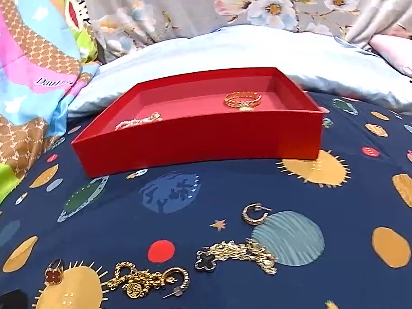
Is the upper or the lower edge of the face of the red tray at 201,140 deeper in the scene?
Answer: Lower.
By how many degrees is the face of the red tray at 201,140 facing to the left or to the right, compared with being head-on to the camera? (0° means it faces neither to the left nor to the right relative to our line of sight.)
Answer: Left by 5°.
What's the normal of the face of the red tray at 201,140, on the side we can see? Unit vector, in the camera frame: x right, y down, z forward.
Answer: x=-0.06, y=0.52, z=-0.85
